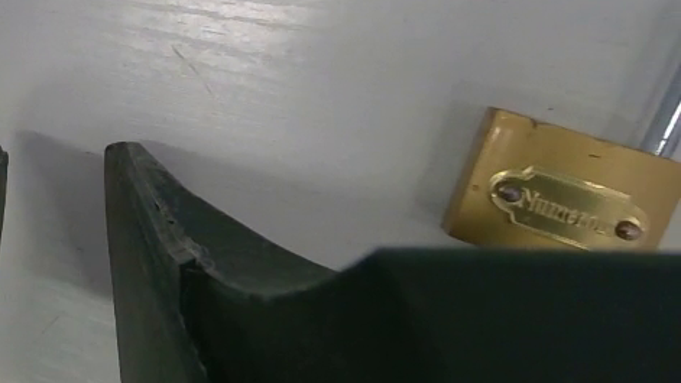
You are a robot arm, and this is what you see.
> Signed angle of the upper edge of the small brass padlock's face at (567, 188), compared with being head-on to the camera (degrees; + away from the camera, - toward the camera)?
-6
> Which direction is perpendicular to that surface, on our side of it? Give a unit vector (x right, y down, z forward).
[-0.05, 0.13, -0.99]
